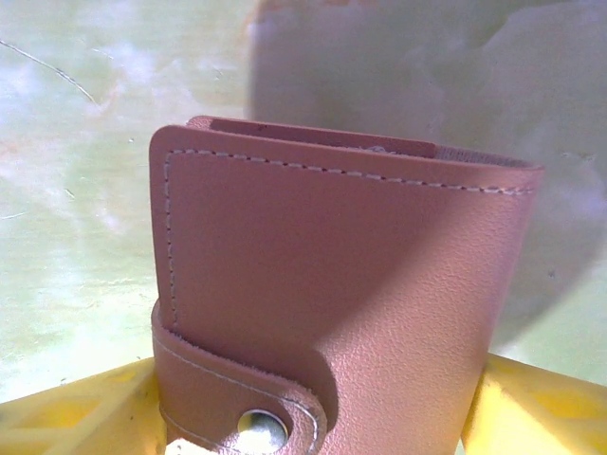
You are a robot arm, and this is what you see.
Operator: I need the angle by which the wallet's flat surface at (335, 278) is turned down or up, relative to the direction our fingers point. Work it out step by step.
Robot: Normal (right, down, forward): [-0.19, 0.29, -0.94]
Fingers: [0.01, -0.42, 0.91]
Result: 8 degrees up
